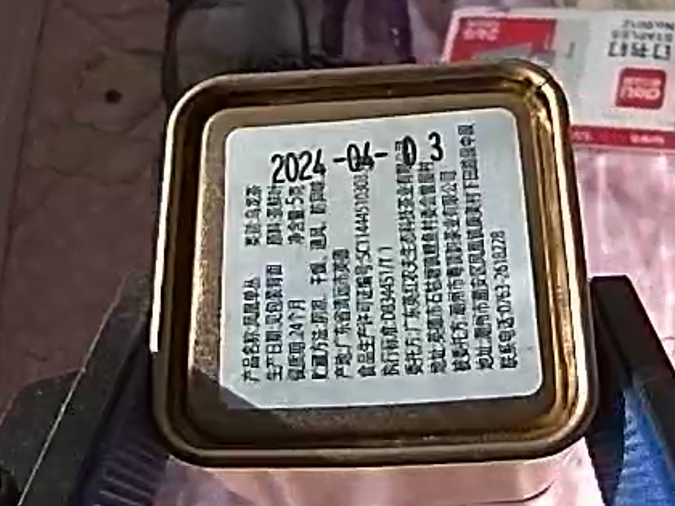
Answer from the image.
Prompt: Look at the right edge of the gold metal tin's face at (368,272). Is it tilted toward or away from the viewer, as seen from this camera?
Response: Toward the viewer.

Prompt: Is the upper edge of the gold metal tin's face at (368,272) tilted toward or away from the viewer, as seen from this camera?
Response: Away from the viewer.

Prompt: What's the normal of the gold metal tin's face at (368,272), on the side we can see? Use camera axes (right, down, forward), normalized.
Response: [-0.17, -0.32, -0.93]

